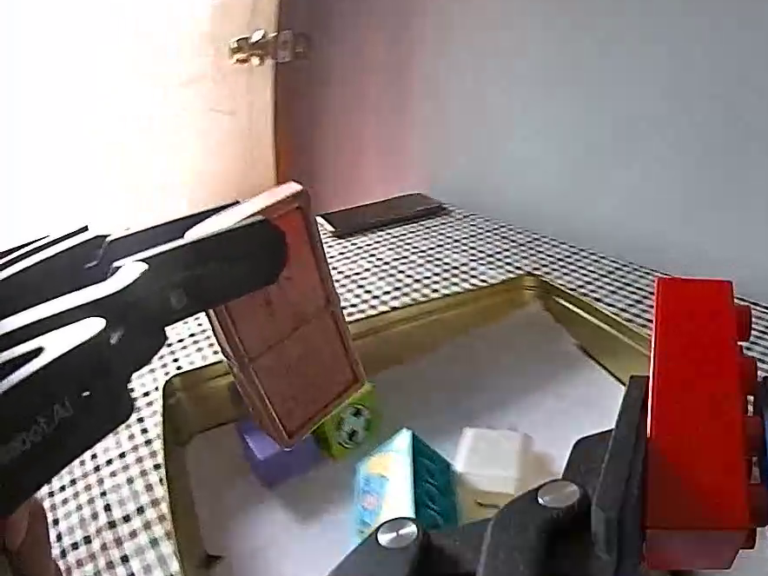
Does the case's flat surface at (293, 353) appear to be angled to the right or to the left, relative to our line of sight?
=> right
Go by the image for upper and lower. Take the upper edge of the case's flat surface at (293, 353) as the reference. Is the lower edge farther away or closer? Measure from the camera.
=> farther away
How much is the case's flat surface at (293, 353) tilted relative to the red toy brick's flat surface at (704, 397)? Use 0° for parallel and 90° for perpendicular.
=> 86 deg
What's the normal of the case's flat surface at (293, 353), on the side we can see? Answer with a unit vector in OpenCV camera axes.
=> (0.56, 0.31, -0.77)
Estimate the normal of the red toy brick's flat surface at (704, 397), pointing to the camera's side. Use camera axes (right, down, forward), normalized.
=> (-0.37, -0.67, -0.64)
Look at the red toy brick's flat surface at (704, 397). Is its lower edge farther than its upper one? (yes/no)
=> no
